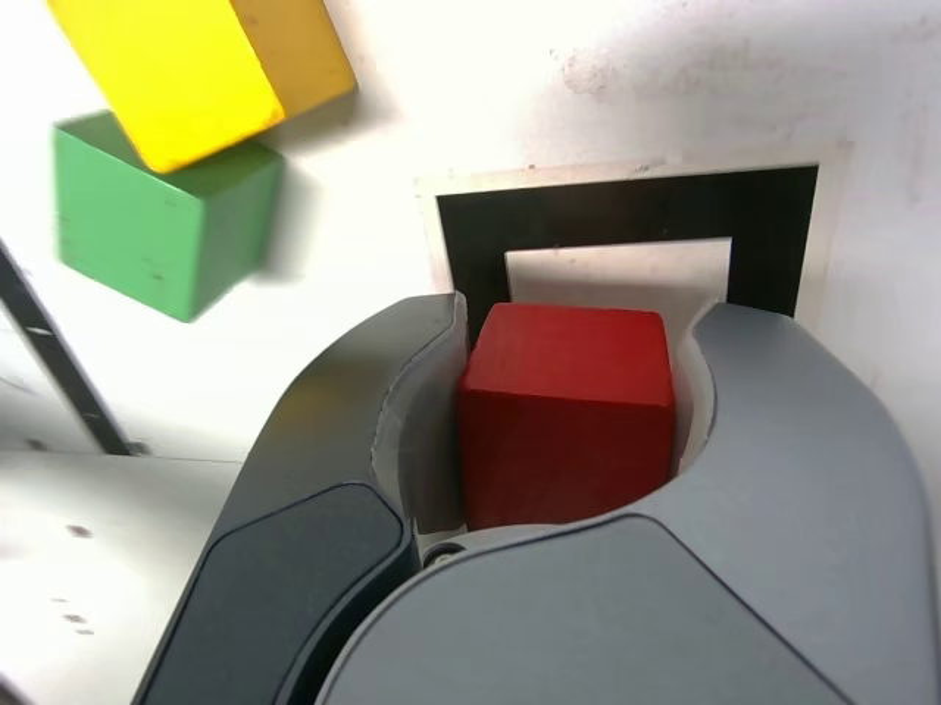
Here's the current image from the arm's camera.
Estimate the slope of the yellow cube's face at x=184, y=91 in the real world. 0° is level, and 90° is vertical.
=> 2 degrees
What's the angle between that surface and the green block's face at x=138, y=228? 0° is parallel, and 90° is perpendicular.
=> 4 degrees
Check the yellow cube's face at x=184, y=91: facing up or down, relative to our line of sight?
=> down
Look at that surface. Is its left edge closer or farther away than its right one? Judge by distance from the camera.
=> farther away
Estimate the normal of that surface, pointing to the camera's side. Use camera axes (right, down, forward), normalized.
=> [-0.21, 0.57, -0.79]
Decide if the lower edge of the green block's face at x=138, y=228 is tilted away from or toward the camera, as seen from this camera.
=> away
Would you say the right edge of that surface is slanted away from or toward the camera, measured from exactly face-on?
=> toward
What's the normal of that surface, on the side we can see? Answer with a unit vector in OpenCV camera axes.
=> [-0.17, 0.53, -0.83]
